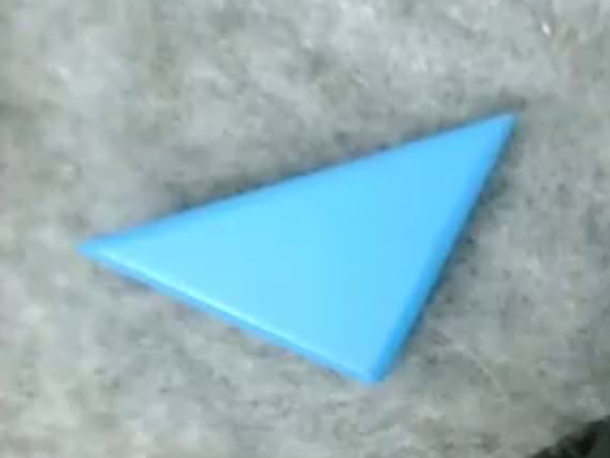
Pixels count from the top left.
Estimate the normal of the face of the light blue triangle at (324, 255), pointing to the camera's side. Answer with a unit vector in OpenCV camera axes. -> x=-0.26, y=0.03, z=-0.96
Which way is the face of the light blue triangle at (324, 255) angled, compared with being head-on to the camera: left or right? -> left
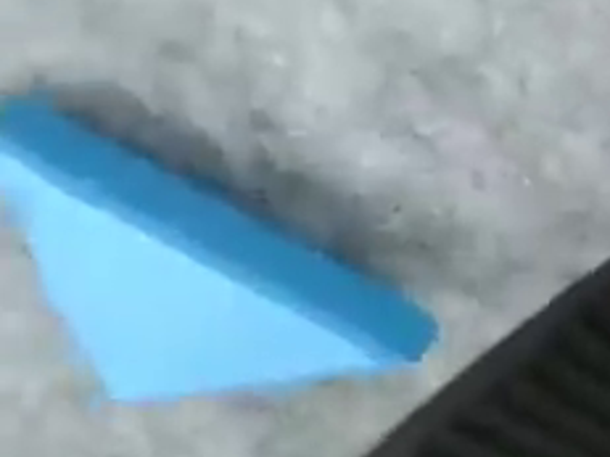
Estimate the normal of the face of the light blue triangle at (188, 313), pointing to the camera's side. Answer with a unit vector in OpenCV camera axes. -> x=-0.37, y=0.54, z=-0.76
